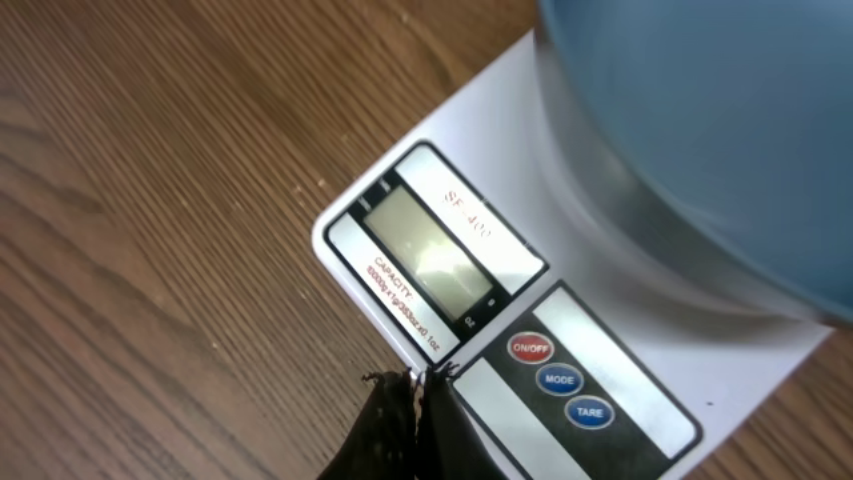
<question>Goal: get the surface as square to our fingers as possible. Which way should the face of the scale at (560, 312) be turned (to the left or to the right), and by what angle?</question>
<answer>Turn it right by 9 degrees.</answer>
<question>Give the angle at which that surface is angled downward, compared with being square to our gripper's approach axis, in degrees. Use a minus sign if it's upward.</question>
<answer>-32</answer>
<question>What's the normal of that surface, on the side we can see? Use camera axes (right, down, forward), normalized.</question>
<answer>(-0.12, -0.13, -0.98)</answer>
